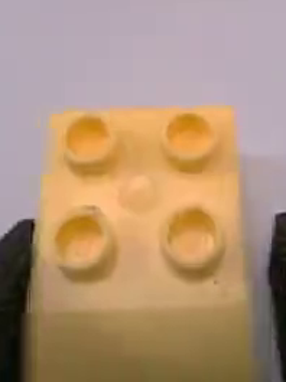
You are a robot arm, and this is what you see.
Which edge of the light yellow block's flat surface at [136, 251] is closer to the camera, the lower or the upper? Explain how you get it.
Normal (right, down, forward): [-0.01, -0.36, -0.93]
Result: The lower edge
